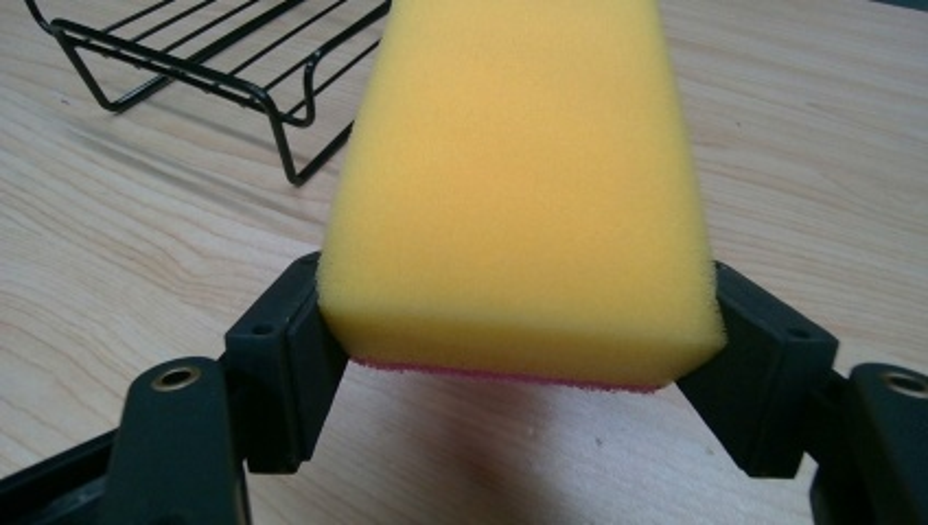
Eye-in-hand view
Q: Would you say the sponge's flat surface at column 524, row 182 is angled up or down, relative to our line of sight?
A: up
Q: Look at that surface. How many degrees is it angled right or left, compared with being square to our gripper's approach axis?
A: 1 degree right
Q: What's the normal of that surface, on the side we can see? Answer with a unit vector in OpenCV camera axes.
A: x=0.02, y=-0.44, z=-0.90
